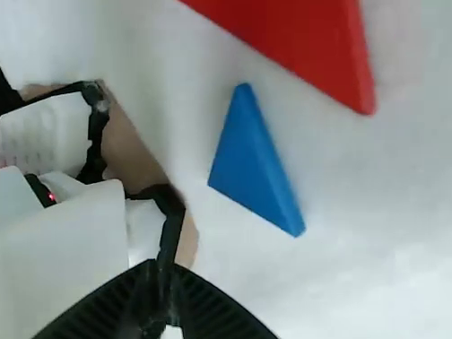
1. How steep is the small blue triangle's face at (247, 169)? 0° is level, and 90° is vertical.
5 degrees
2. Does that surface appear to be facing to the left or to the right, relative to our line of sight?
to the left
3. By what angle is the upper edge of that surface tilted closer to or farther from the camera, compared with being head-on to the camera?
18 degrees closer to the camera
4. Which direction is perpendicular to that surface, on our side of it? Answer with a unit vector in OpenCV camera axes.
[-0.60, 0.26, -0.76]
